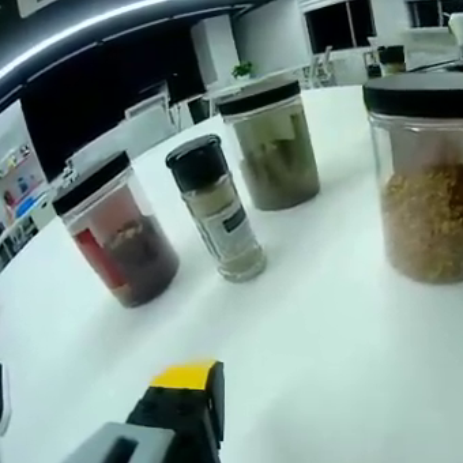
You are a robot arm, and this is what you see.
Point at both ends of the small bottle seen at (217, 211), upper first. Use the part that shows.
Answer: (187, 143) and (251, 278)
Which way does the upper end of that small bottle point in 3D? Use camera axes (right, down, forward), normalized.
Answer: [-0.40, -0.80, -0.45]
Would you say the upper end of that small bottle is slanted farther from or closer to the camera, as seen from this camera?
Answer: Closer
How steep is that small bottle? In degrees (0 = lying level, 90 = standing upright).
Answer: 88 degrees
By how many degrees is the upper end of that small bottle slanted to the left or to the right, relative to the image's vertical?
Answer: 25 degrees left
